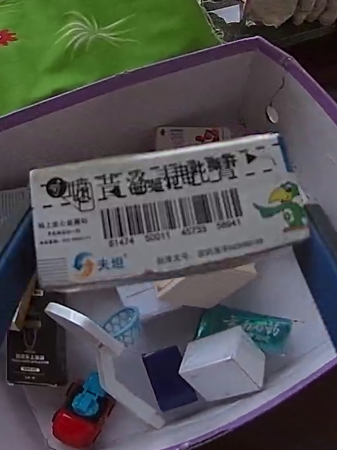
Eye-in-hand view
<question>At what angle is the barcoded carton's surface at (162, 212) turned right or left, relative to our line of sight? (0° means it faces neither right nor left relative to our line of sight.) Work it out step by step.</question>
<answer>Normal (right, down, forward): (0.04, -0.19, -0.98)
Result: Right by 2°.</answer>
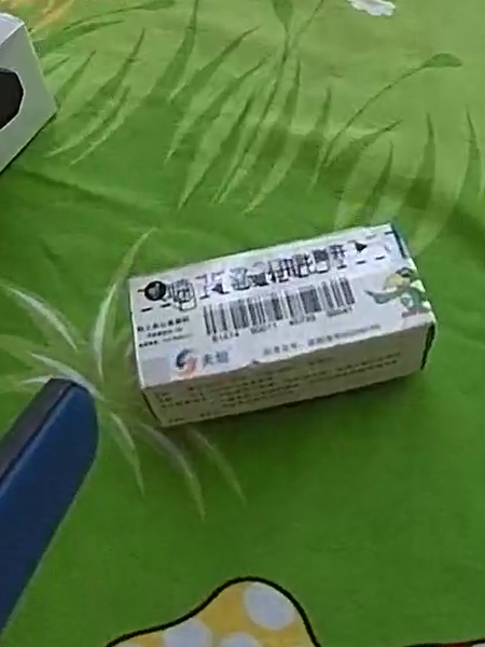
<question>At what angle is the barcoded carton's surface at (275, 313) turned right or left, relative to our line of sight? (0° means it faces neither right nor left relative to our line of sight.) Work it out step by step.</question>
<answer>Normal (right, down, forward): (-0.11, -0.48, -0.87)
Result: Left by 5°.</answer>
